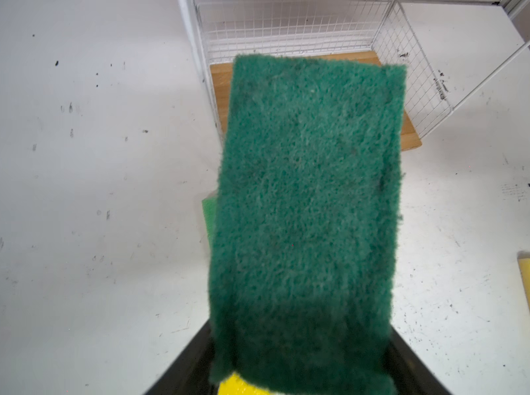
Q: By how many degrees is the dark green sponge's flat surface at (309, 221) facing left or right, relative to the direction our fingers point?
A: 6° left
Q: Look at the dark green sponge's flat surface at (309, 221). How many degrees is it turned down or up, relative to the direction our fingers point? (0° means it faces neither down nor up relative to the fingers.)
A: 34° up
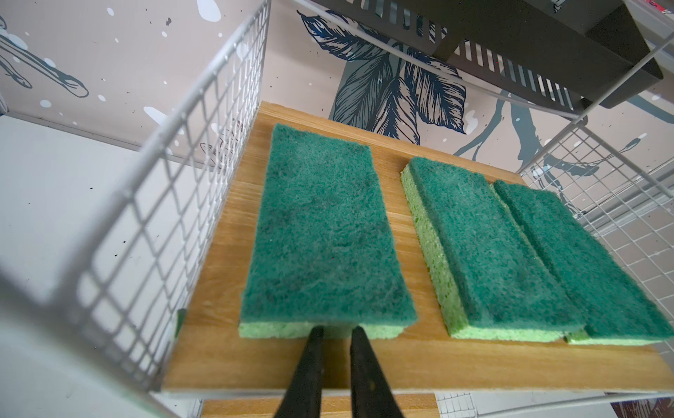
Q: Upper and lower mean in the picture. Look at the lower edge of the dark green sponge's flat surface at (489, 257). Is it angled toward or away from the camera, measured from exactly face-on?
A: toward
